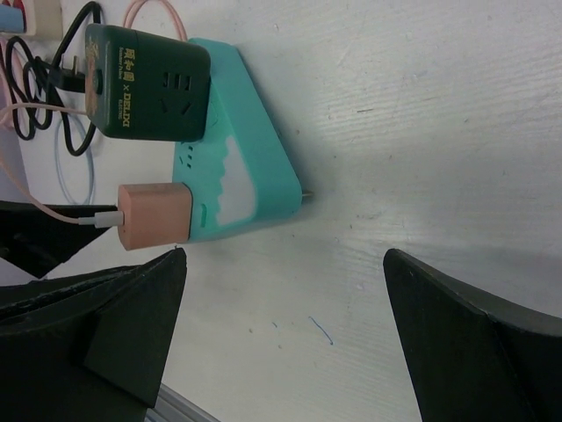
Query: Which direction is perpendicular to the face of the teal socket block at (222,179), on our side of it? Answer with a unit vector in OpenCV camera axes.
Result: (-0.77, 0.07, -0.64)
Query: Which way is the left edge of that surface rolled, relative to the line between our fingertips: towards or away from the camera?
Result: Away.
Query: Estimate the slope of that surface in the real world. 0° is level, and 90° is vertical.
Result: 10°.
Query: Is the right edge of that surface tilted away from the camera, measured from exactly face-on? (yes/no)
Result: No.
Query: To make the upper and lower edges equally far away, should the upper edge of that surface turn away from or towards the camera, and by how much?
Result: Turn it away from the camera by 3°.
